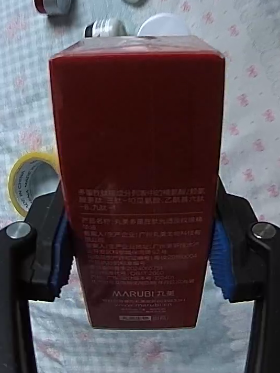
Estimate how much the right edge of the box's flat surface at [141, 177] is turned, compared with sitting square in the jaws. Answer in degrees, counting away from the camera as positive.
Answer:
-1
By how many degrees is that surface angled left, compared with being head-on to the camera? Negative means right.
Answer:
0
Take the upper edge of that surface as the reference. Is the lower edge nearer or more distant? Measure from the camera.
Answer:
More distant
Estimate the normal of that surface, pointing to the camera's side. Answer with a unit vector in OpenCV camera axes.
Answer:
x=-0.01, y=0.51, z=-0.86
